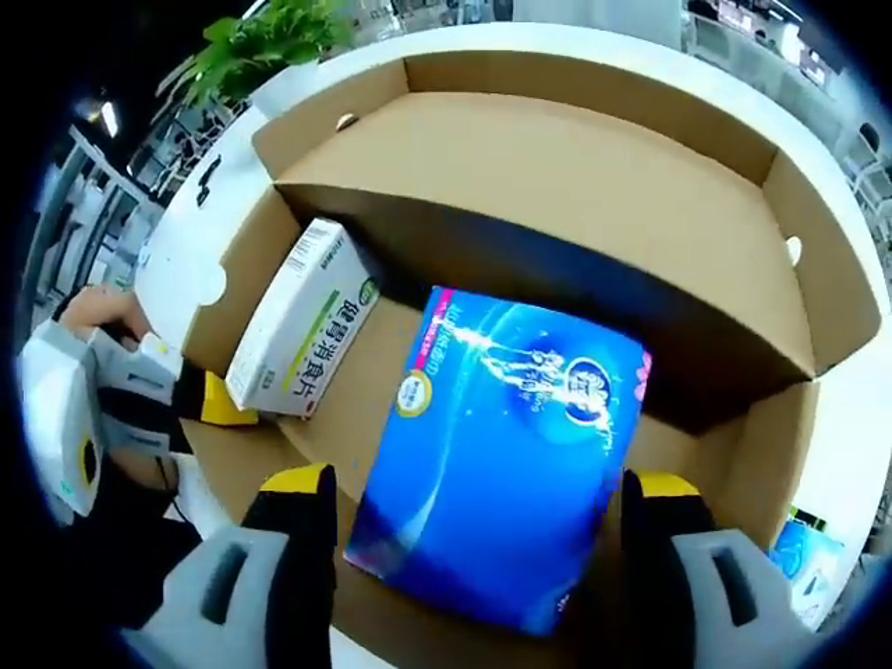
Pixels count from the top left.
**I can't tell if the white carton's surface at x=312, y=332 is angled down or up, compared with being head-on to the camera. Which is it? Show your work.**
Normal (right, down, forward): [0.80, 0.41, -0.43]
Result: Down.

